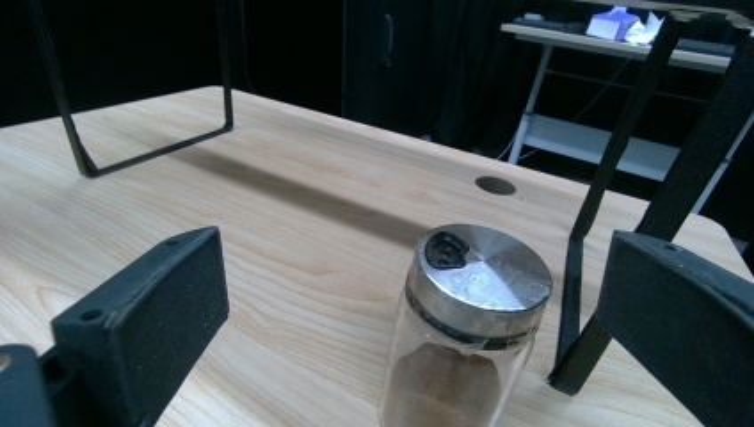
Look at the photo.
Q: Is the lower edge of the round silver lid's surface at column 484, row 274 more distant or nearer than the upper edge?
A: nearer
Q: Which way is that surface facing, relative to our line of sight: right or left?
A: right
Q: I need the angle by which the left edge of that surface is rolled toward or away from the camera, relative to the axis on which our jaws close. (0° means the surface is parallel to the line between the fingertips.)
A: toward by 5°
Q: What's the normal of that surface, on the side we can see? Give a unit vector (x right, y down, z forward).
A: x=0.10, y=-0.83, z=-0.55
